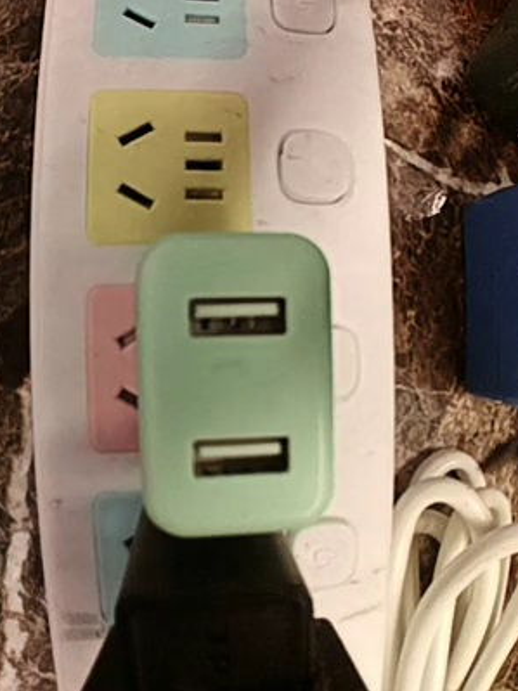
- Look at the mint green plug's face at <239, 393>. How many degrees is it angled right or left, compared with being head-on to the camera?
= 8 degrees right.
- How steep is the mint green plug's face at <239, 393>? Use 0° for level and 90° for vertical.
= 5 degrees.
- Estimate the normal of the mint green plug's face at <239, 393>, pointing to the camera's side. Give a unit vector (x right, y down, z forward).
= (0.16, 0.03, -0.99)
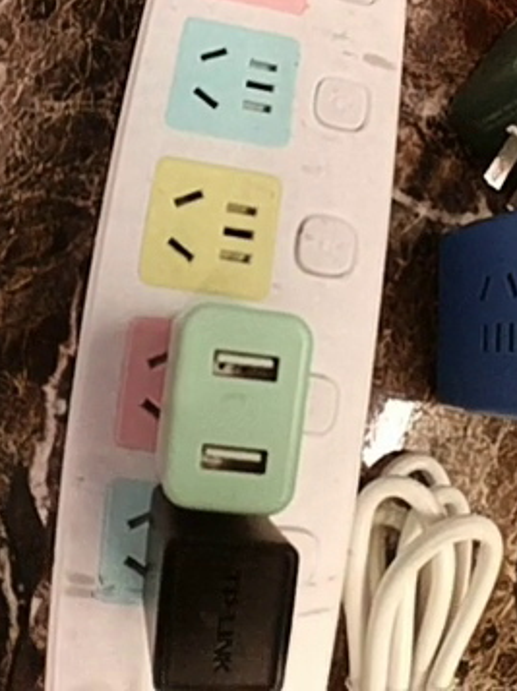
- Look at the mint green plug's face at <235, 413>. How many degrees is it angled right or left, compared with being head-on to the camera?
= 7 degrees right.
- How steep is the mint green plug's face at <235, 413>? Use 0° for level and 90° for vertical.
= 2 degrees.
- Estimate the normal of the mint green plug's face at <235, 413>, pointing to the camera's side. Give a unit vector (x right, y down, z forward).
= (0.16, 0.01, -0.99)
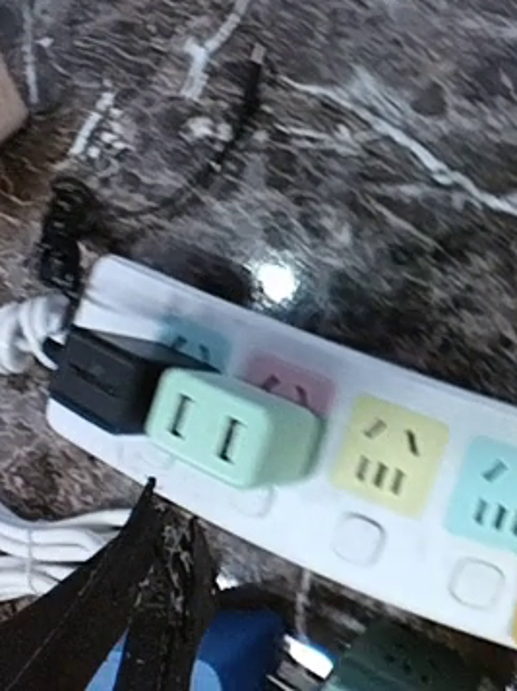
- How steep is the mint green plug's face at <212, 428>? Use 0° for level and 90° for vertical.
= 1 degree.
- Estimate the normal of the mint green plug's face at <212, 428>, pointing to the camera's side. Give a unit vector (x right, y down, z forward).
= (-0.43, -0.10, -0.90)
